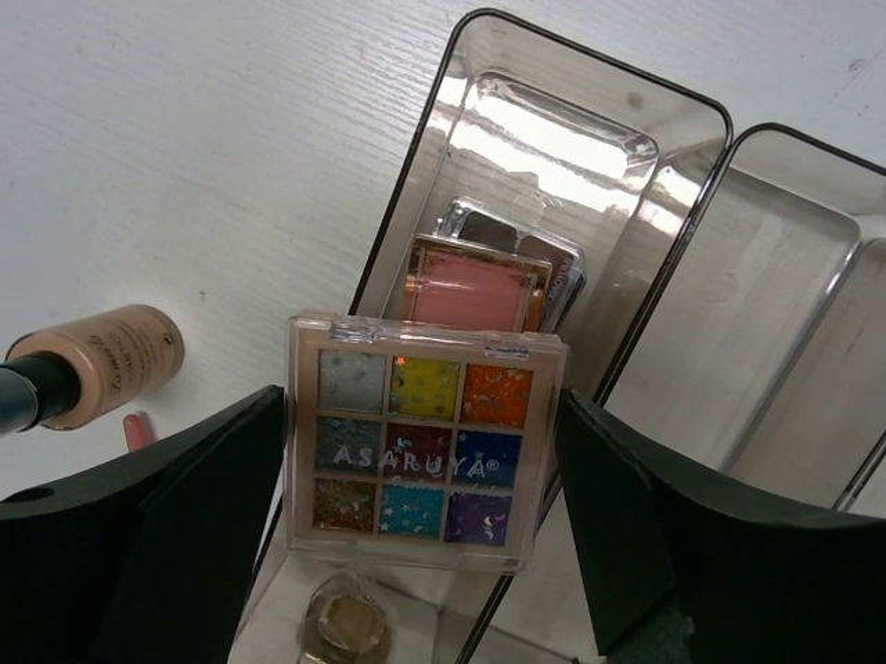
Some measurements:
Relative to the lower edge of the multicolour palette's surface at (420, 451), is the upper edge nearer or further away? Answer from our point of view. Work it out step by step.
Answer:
Normal (right, down, forward): [0.02, 0.20, -0.98]
Result: Nearer.
